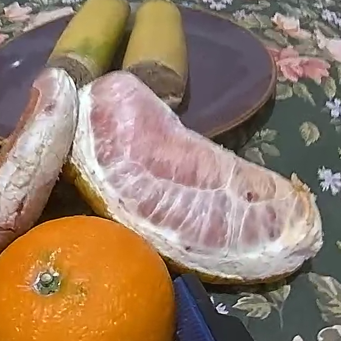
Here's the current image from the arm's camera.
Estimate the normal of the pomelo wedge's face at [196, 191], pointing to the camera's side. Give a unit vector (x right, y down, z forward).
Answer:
x=0.09, y=-0.39, z=-0.92
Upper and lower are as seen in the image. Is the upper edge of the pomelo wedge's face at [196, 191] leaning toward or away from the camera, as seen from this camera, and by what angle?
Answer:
20 degrees away from the camera
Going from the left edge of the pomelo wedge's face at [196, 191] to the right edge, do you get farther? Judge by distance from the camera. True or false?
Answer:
true
